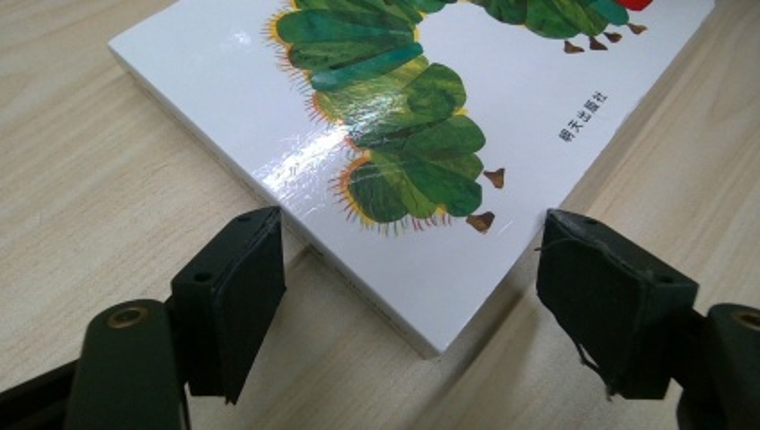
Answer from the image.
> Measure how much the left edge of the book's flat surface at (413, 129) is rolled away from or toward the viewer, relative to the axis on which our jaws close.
5 deg toward.
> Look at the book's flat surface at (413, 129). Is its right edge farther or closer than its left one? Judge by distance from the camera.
Farther.
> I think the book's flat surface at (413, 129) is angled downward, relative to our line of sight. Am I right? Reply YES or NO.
NO
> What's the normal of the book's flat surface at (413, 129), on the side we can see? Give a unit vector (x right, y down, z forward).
x=0.08, y=-0.38, z=-0.92
